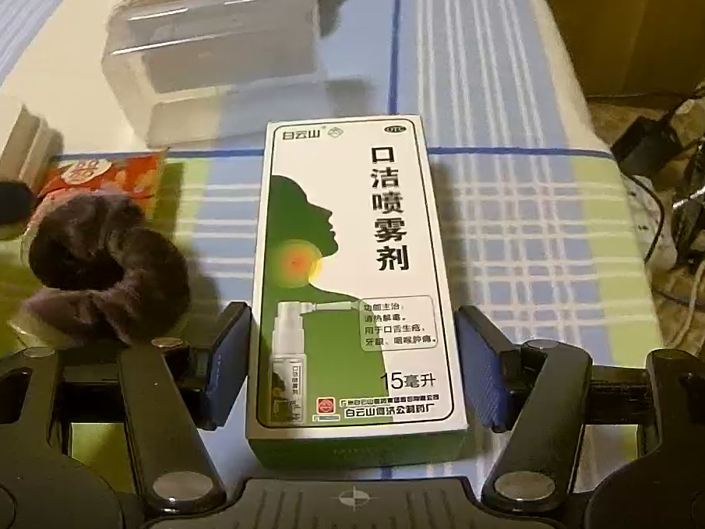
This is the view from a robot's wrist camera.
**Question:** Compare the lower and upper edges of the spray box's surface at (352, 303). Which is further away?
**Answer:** The upper edge.

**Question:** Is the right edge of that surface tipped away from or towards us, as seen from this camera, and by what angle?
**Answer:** 4 degrees towards us.

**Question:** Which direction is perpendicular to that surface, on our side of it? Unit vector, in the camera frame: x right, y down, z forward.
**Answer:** x=-0.06, y=-0.51, z=-0.86

